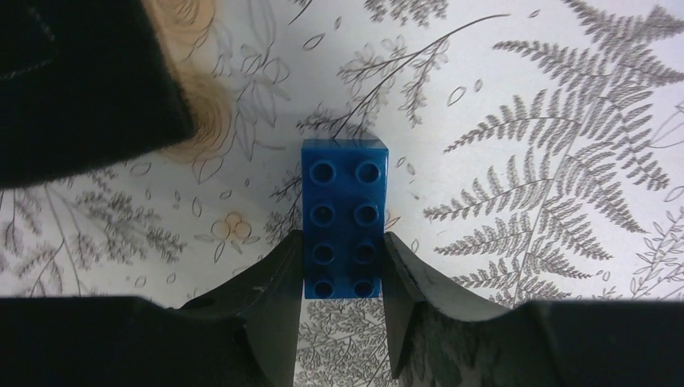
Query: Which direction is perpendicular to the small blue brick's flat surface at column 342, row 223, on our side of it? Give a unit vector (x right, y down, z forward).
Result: (0.03, 0.30, -0.95)
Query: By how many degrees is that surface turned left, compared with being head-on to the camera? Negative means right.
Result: -2
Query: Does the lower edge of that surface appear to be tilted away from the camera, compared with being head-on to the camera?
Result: Yes.
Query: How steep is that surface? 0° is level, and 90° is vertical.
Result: 2 degrees.
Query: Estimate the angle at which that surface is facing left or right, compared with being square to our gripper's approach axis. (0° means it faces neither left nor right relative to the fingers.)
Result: Right by 3 degrees.
